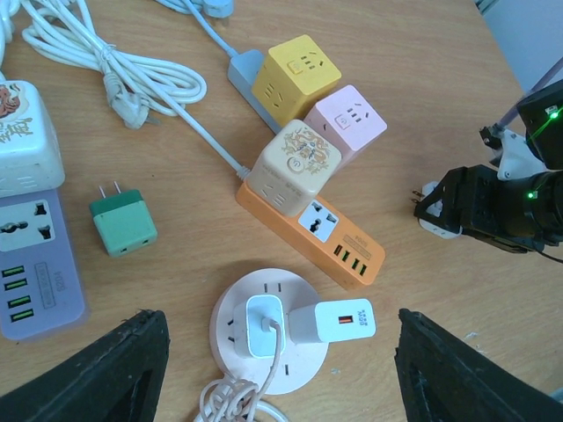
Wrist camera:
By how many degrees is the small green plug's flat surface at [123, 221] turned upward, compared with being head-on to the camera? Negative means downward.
18
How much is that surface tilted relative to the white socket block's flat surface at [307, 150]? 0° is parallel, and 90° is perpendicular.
3 deg
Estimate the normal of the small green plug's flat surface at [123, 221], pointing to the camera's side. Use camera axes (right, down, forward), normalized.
(0.36, -0.34, -0.87)
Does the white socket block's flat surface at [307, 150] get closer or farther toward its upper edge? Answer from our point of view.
farther
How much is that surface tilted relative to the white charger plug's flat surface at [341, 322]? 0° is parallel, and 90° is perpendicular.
3 deg
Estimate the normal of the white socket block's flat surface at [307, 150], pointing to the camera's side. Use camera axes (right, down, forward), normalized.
(0.31, -0.36, -0.88)
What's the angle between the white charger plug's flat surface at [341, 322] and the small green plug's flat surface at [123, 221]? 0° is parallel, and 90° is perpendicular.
2 deg
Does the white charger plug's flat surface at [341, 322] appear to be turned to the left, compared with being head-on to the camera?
no
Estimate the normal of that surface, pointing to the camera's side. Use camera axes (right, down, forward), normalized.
(0.36, -0.37, -0.86)
